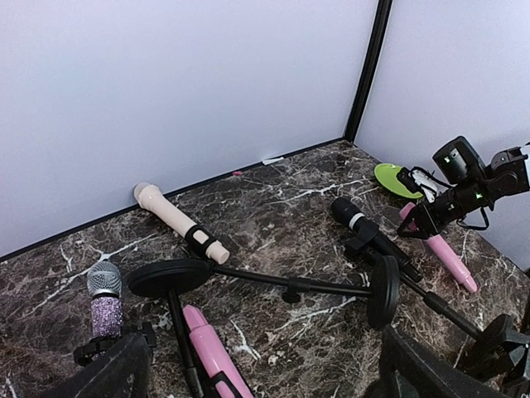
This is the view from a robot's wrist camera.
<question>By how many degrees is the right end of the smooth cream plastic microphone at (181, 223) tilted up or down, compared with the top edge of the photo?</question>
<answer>down by 40°</answer>
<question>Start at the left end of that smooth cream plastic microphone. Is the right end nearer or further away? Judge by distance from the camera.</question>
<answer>nearer</answer>
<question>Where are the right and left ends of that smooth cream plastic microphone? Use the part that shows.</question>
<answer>(226, 260) and (136, 185)</answer>
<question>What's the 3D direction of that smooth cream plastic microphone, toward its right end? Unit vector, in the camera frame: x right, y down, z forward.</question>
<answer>x=0.78, y=0.47, z=-0.42</answer>
